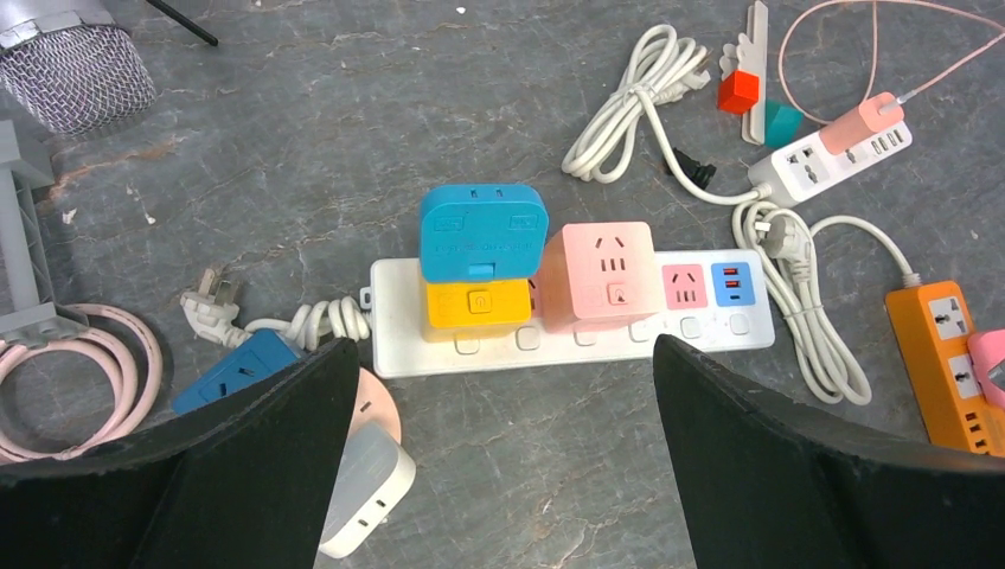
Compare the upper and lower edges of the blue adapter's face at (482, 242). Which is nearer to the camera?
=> Upper
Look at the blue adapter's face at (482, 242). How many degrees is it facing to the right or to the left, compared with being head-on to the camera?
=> 13° right
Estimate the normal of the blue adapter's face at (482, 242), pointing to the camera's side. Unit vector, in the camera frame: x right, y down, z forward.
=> x=0.20, y=0.69, z=-0.69
